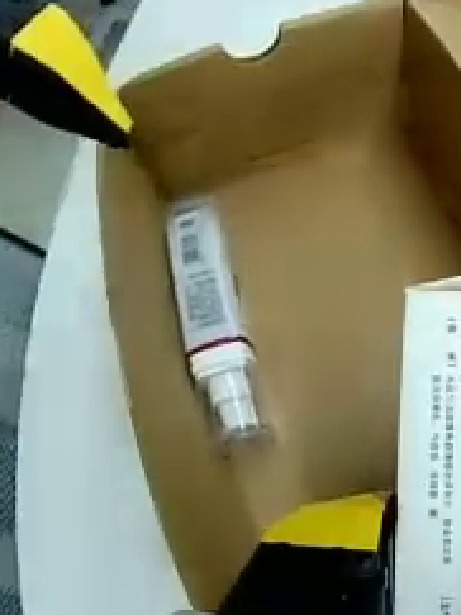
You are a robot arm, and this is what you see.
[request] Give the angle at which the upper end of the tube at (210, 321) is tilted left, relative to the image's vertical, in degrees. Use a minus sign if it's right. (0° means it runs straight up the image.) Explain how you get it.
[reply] Ends: upper (185, 200); lower (244, 439)
Result: 14
